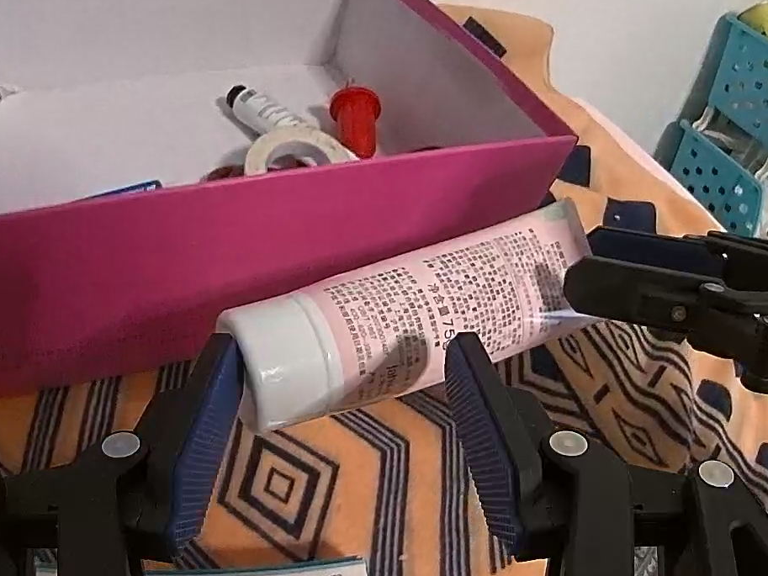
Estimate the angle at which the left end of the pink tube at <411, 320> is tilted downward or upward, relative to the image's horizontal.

Downward by 21°.

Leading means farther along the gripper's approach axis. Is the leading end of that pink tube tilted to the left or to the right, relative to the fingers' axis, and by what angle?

To the right by 58°.

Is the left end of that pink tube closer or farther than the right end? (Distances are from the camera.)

Closer.

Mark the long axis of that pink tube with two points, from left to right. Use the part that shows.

<228, 385> and <590, 244>

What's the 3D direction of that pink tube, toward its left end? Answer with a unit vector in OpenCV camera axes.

[-0.80, 0.26, -0.54]

